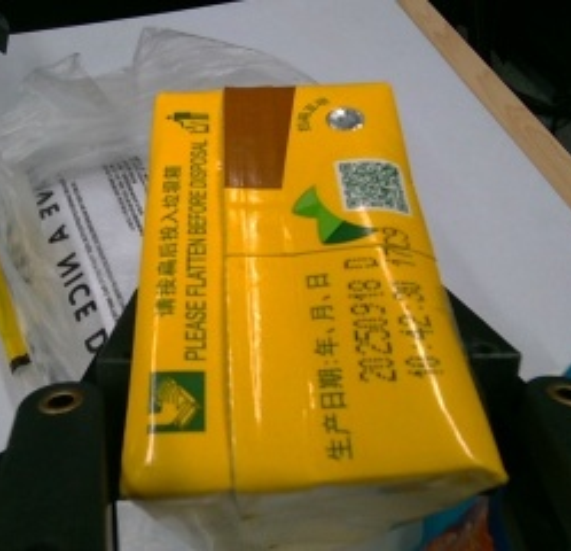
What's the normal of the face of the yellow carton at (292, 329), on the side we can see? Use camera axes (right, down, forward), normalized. [0.01, -0.49, -0.87]
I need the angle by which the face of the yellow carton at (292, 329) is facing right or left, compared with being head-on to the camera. Right by 1°
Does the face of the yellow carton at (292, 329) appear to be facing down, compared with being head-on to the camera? No
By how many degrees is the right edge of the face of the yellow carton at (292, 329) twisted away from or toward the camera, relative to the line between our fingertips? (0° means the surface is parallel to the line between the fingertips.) Toward by 4°
